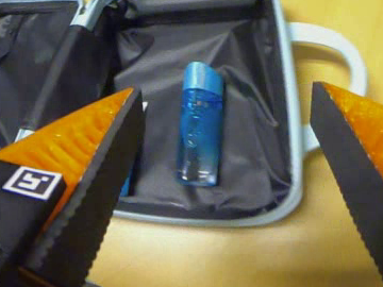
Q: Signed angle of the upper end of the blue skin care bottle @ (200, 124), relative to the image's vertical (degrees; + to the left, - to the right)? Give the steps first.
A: Ends: upper (203, 62); lower (197, 185)
Result: -3
